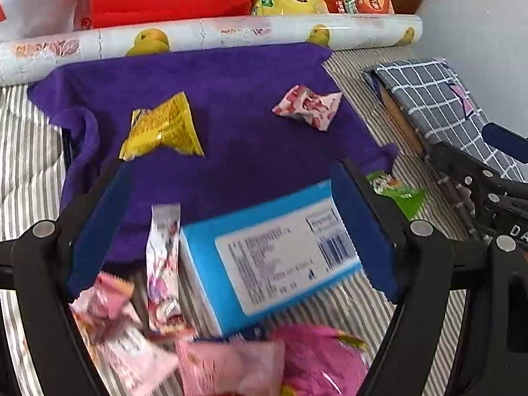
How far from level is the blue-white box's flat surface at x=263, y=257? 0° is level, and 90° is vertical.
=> 0 deg
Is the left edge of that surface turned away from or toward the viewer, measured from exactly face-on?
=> toward
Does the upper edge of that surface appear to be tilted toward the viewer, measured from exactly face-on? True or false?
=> false
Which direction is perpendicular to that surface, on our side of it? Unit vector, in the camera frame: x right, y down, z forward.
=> [0.29, -0.39, -0.87]
